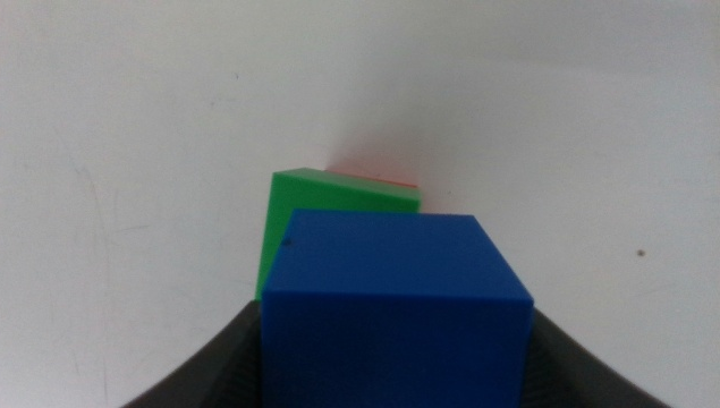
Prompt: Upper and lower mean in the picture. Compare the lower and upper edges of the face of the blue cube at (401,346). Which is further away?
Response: The lower edge

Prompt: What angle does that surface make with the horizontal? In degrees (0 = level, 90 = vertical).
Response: 11 deg

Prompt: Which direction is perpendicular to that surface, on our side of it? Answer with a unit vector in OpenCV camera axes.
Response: [0.06, 0.18, -0.98]

